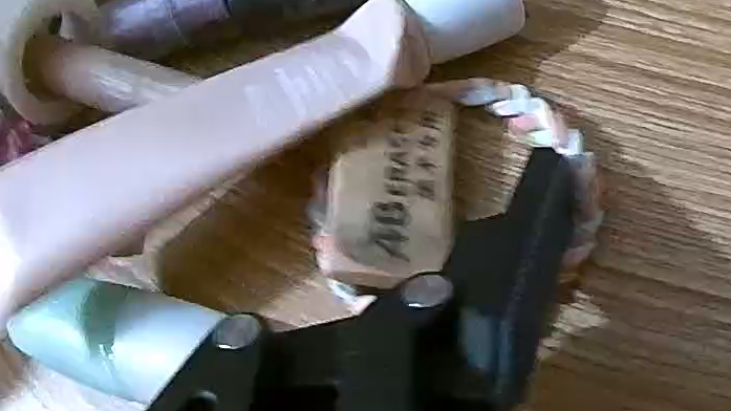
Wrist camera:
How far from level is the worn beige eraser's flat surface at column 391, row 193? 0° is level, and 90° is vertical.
17 deg
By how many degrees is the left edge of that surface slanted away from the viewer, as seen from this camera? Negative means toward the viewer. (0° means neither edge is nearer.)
1
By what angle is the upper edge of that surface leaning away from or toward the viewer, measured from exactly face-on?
away by 26 deg
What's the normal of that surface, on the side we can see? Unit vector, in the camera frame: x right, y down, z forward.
x=-0.05, y=-0.43, z=-0.90
